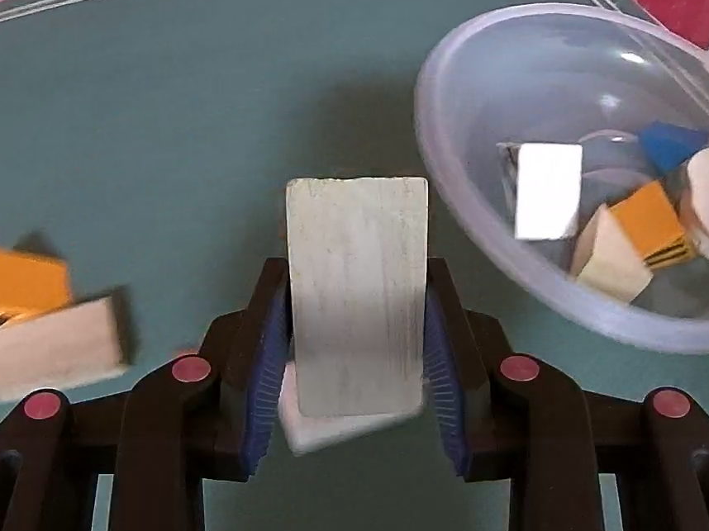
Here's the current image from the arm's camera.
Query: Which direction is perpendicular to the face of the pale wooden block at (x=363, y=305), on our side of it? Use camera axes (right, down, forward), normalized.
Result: [0.06, 0.32, -0.95]
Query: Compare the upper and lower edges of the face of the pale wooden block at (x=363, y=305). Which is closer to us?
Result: The upper edge.
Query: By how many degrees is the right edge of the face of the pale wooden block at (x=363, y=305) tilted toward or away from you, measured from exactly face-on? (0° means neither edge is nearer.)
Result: 5 deg away from me.
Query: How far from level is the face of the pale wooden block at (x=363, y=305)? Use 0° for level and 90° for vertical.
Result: 49 deg.
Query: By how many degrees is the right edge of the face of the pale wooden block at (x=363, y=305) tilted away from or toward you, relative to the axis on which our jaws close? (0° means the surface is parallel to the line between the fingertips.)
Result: 4 deg away from me.
